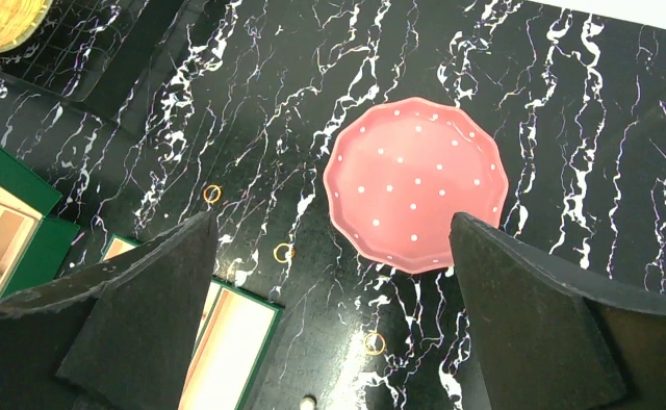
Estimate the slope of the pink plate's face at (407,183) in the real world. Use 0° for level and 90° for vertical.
0°
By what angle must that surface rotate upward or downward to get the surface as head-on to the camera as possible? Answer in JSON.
{"turn": "down", "degrees": 15}
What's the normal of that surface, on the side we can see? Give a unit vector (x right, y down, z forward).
[-0.12, -0.21, -0.97]
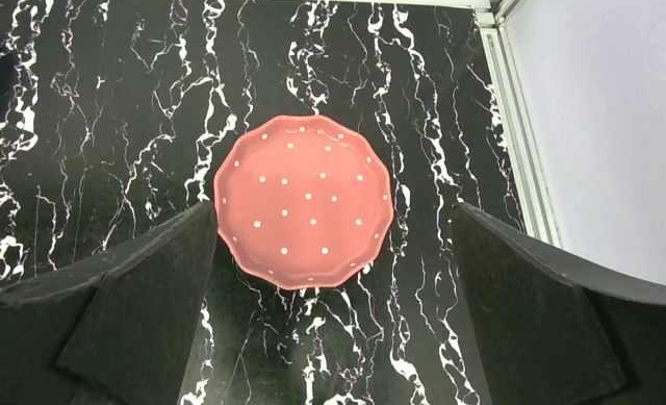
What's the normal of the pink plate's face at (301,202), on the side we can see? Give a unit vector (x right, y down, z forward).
[0.15, -0.23, -0.96]
